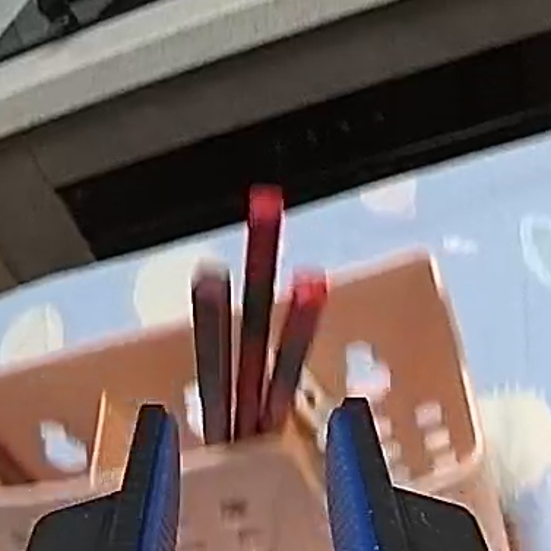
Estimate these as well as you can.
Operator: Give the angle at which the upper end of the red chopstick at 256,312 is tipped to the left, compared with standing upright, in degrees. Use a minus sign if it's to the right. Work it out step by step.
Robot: Ends: upper 267,185; lower 244,438
Axis, lower to upper (right, down, forward): (0.08, -0.76, -0.64)
Up: (-0.34, -0.75, -0.57)
Result: -23
